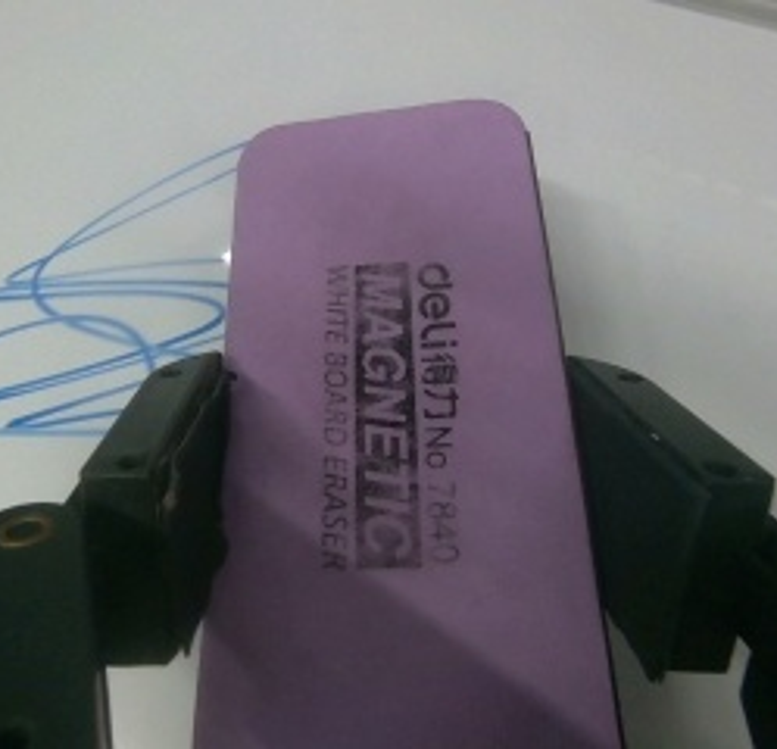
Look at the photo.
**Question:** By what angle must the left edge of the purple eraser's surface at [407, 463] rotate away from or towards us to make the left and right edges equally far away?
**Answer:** Turn it towards us by 2°

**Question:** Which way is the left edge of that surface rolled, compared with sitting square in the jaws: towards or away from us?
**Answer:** Away

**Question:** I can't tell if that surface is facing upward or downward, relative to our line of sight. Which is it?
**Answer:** Up

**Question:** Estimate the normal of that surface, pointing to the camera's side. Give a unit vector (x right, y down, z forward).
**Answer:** [-0.06, -0.34, -0.94]

